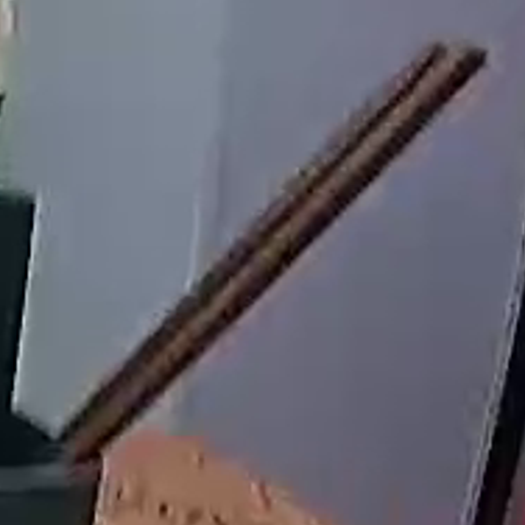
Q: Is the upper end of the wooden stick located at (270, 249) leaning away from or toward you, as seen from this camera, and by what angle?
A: 4° away
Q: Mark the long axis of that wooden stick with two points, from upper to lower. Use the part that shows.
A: (470, 42) and (64, 455)
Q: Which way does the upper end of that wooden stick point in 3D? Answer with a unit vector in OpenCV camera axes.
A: (0.71, -0.70, 0.06)
